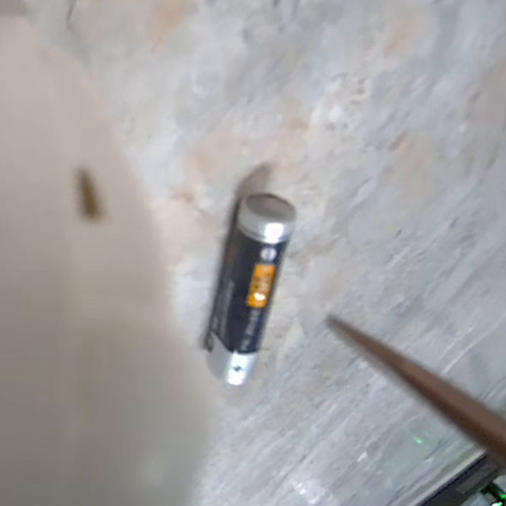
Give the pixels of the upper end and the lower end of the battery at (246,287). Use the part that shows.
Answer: (266,193) and (227,383)
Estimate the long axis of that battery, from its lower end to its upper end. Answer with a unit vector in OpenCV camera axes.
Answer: (0.18, -0.80, -0.57)
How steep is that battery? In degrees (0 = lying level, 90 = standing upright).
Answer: 3°
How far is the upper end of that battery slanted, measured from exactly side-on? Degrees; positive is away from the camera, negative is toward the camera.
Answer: -39
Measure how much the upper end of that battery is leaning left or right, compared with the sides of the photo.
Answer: 12° right
